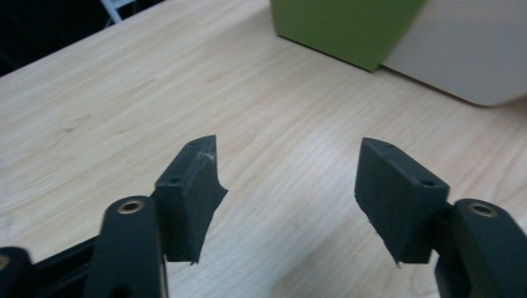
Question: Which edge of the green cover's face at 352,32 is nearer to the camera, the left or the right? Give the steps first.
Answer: Normal (right, down, forward): (-0.74, 0.60, -0.30)
Result: Right

